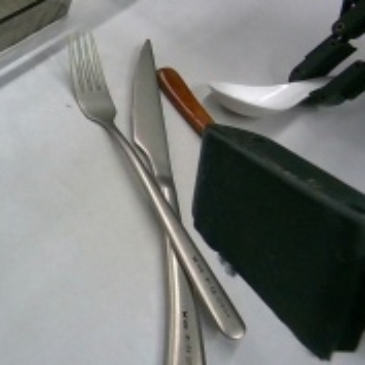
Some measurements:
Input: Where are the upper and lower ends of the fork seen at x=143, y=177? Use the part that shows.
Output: x=63, y=42 and x=237, y=338
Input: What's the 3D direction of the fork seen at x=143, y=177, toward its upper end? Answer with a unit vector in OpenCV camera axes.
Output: (-0.48, -0.81, 0.34)
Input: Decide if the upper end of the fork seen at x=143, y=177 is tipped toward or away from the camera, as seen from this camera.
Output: Away
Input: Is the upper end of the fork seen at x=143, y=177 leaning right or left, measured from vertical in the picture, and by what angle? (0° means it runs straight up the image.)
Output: 31 deg left
